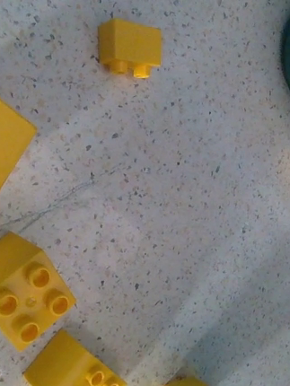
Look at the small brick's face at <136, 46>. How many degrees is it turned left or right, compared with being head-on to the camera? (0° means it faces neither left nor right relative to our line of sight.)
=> Right by 37 deg.
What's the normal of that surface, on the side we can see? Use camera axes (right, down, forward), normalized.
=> x=0.62, y=0.11, z=-0.78
